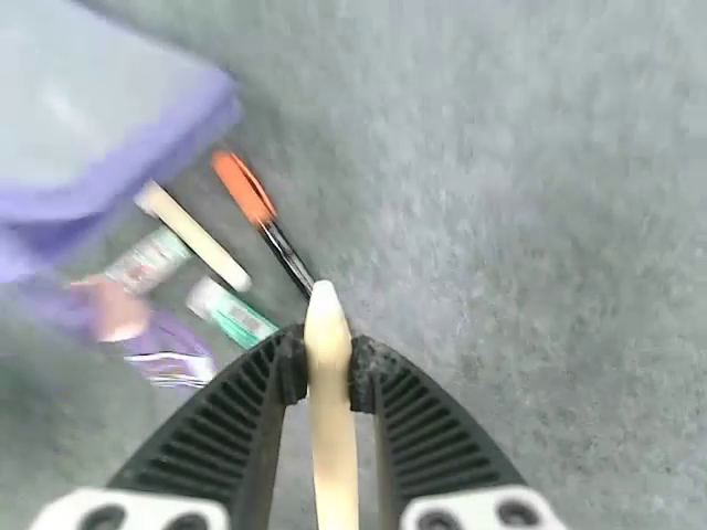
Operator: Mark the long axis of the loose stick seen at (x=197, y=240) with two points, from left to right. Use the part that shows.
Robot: (x=142, y=188) and (x=248, y=288)
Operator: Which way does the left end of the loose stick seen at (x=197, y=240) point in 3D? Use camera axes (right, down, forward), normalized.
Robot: (-0.71, -0.70, -0.09)
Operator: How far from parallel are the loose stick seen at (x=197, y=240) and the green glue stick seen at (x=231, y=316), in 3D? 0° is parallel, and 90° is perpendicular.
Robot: 12°
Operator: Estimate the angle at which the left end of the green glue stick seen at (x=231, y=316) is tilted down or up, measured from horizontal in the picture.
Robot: 34° up
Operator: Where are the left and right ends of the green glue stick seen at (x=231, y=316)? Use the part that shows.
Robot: (x=191, y=289) and (x=269, y=341)
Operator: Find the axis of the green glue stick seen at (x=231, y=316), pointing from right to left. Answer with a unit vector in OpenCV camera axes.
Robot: (-0.82, -0.57, 0.00)
